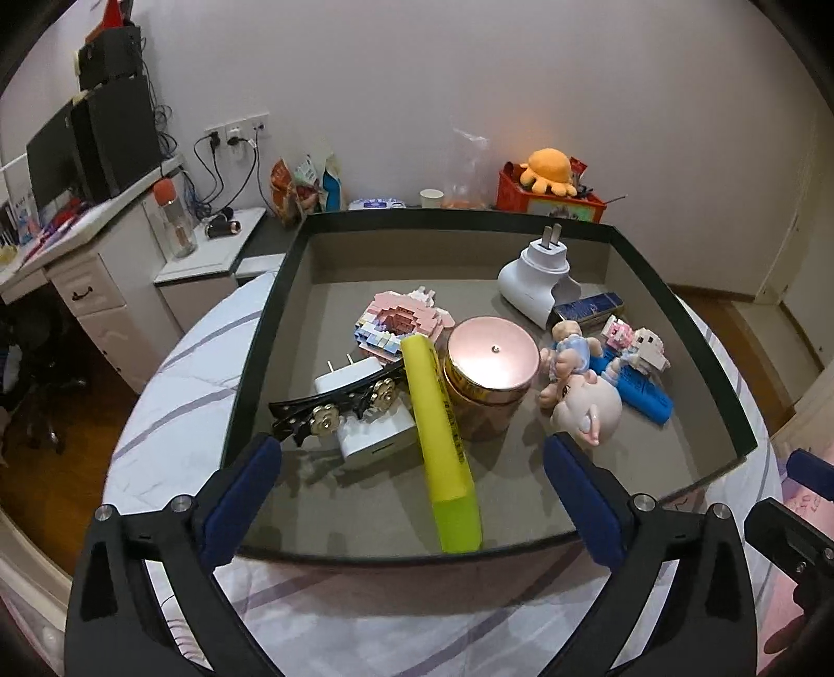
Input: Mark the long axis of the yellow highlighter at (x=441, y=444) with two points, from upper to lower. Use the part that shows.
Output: (x=415, y=334) and (x=466, y=552)
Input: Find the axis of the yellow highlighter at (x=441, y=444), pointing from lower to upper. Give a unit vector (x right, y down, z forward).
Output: (-0.22, -0.91, 0.35)
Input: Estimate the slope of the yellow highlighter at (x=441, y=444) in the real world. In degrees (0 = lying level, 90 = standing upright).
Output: 19 deg
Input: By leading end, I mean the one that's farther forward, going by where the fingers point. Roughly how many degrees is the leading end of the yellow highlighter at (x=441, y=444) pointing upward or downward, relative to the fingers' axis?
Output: up by 54 deg
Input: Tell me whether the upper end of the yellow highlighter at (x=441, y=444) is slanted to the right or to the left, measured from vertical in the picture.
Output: left
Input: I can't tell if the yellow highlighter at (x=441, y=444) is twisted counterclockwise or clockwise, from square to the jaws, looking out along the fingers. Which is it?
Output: CCW
